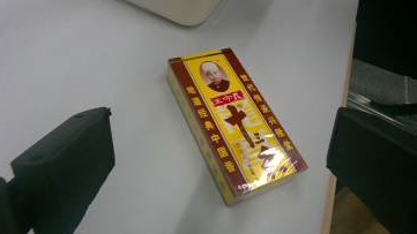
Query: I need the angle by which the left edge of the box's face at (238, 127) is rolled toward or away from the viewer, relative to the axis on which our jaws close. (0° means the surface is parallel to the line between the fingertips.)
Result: 11 degrees toward the viewer
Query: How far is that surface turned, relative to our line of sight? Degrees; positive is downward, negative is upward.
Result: -32
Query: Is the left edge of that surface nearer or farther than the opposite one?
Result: Nearer
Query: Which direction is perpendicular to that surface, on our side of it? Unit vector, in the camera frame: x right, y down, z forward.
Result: (0.20, -0.55, -0.81)
